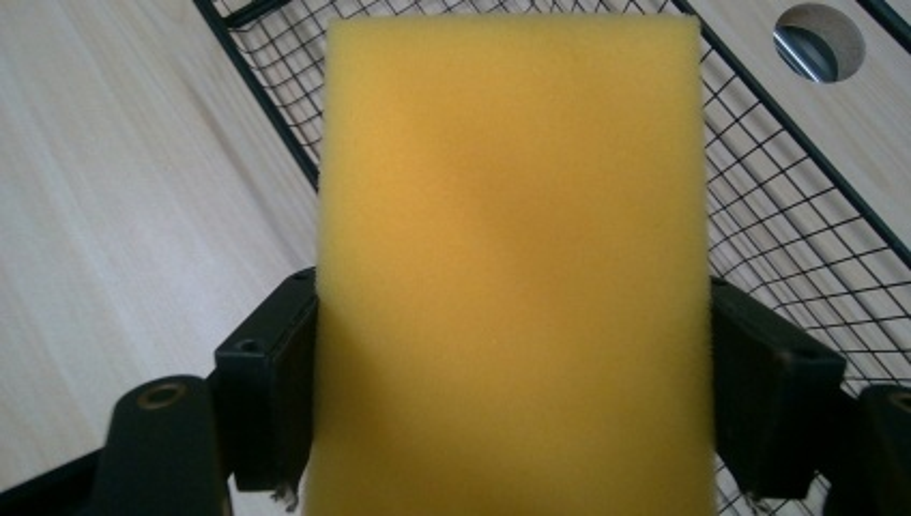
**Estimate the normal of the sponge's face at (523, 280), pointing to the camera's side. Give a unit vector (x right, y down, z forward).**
x=-0.01, y=-0.03, z=-1.00

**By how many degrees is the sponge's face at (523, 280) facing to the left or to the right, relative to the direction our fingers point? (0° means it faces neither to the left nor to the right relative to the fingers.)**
Left by 1°.

